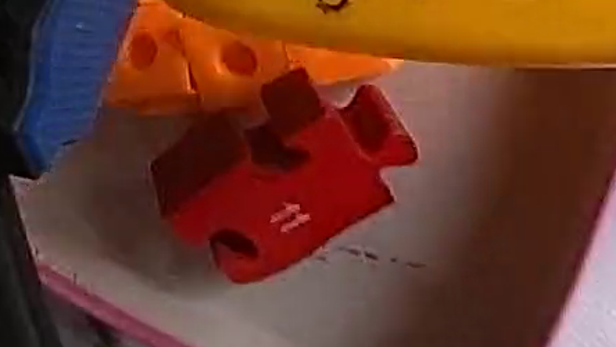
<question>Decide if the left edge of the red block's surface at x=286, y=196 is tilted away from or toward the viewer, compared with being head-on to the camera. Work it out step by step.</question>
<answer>Normal (right, down, forward): (0.29, 0.68, -0.68)
Result: toward</answer>
